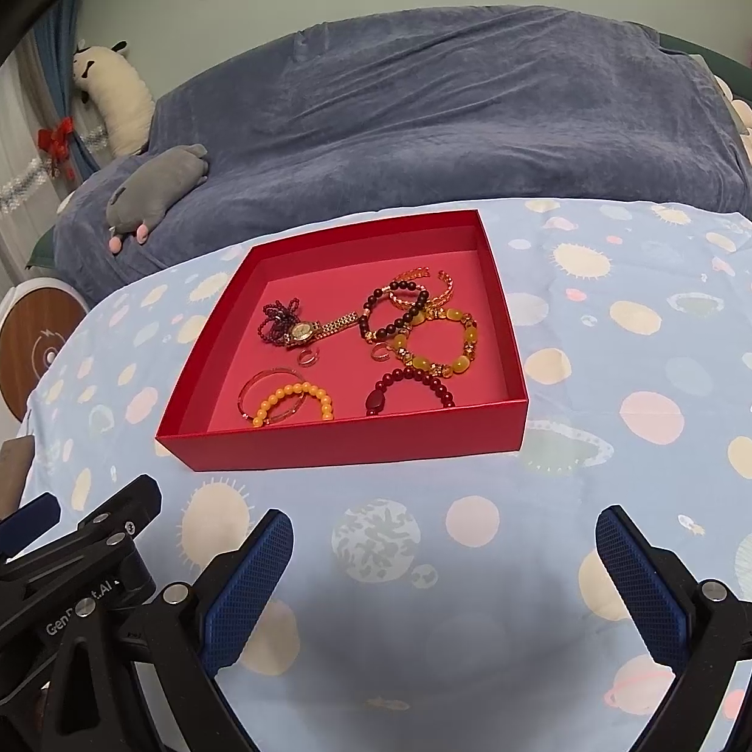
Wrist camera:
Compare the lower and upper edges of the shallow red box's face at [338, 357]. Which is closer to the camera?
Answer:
lower
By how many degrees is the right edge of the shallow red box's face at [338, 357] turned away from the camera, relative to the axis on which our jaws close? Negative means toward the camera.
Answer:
-5
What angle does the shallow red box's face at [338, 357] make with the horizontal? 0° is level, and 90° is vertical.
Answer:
1 degree
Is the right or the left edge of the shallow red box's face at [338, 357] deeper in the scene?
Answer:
left
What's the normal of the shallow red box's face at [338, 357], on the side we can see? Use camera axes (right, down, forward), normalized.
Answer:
[-0.23, -0.65, -0.72]
